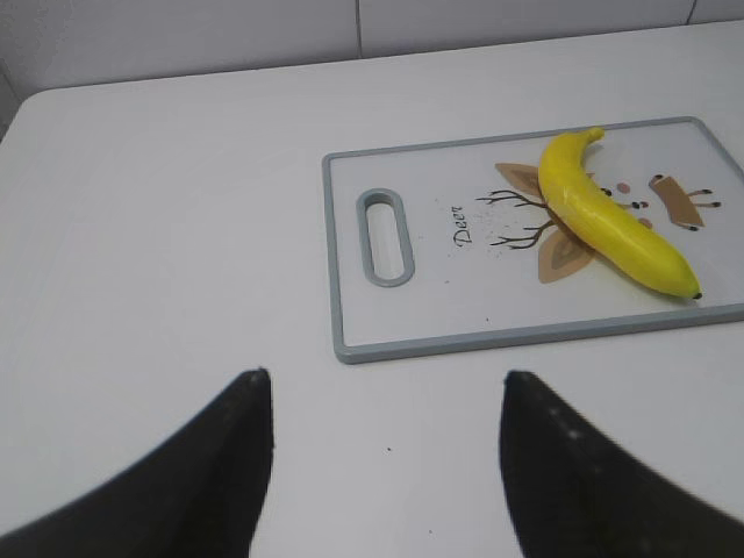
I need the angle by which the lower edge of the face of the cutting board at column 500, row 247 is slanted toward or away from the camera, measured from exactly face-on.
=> 43° toward the camera
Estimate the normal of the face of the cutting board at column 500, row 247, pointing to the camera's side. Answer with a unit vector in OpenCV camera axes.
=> x=-0.05, y=-0.63, z=-0.77
